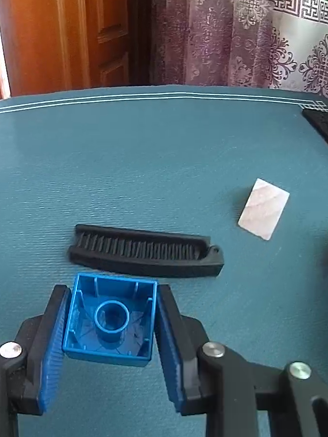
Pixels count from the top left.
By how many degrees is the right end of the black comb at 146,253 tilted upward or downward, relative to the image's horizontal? downward by 9 deg
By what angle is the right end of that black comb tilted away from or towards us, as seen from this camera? 0 deg
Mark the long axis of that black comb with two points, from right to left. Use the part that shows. 223,264 and 69,241
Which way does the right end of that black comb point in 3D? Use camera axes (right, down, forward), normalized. (0.99, 0.15, 0.04)
